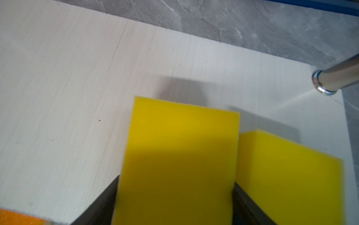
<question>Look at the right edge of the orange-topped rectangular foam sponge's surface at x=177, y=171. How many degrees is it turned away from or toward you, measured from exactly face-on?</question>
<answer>0°</answer>
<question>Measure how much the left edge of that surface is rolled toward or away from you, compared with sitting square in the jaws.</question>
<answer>1° away</answer>
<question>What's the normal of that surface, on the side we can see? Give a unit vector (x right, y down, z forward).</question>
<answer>x=0.02, y=-0.09, z=-1.00</answer>
